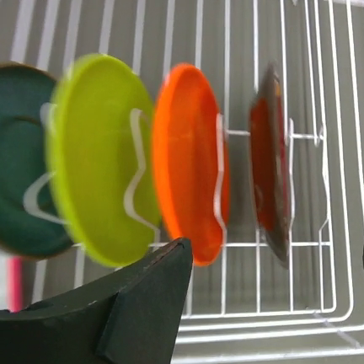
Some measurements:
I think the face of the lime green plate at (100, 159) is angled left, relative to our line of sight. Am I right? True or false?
False
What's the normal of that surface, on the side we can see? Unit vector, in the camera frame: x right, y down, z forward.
x=0.93, y=-0.07, z=-0.36
